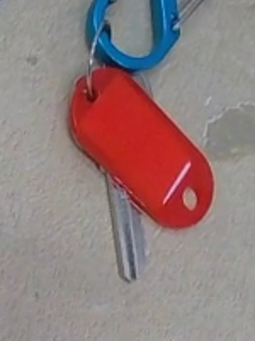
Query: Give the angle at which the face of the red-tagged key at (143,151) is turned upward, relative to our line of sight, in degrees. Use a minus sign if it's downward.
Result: 7
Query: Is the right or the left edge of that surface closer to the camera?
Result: the left edge
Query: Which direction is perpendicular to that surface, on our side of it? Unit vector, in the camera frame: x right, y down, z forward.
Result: x=0.56, y=-0.08, z=-0.82
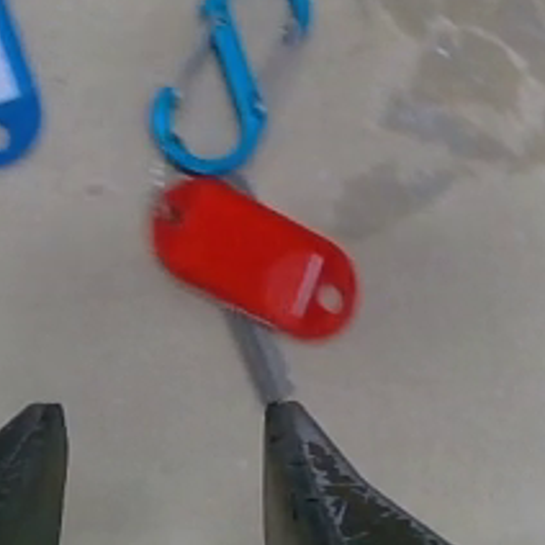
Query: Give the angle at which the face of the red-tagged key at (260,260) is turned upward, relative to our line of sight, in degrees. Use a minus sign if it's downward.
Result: 3
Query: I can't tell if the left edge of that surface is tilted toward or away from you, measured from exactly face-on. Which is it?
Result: toward me
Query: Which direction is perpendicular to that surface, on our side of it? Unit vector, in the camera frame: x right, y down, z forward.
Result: x=0.44, y=-0.03, z=-0.90
